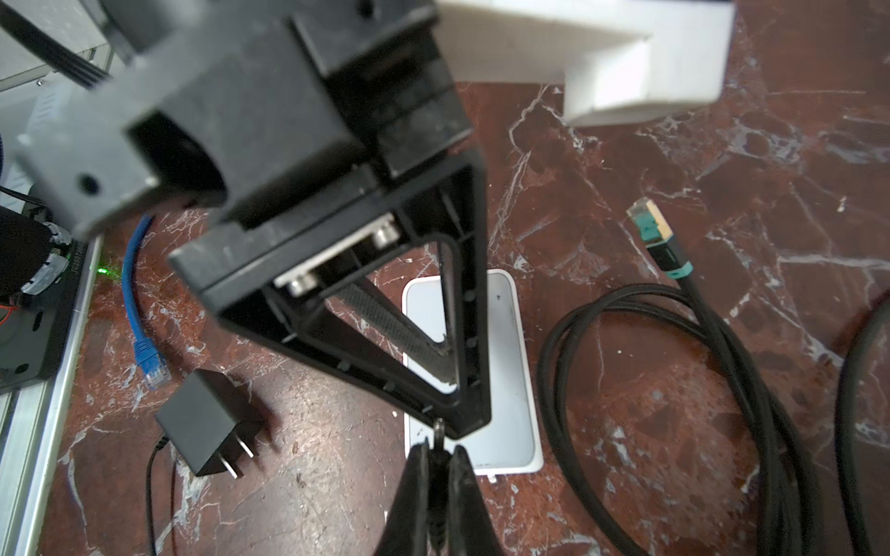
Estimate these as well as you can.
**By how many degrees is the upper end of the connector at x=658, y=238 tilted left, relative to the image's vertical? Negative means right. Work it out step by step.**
Ends: upper x=637, y=200; lower x=681, y=278
Result: 29

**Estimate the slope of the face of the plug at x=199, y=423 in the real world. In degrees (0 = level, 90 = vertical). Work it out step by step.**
Normal (right, down, forward): x=-0.11, y=-0.38, z=-0.92
Up: x=-0.12, y=-0.38, z=-0.92
Result: 1 deg.

